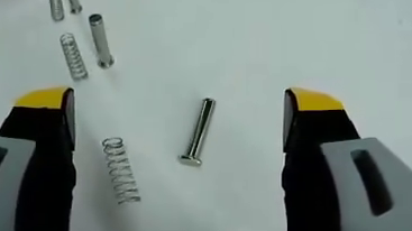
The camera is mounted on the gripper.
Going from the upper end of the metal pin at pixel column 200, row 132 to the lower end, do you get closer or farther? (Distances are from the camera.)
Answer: closer
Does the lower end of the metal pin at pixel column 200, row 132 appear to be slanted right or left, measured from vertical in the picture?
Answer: left
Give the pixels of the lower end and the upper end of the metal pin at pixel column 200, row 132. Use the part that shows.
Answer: column 188, row 165 and column 210, row 98
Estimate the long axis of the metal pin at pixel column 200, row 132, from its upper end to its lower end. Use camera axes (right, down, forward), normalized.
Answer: x=-0.25, y=0.87, z=-0.42
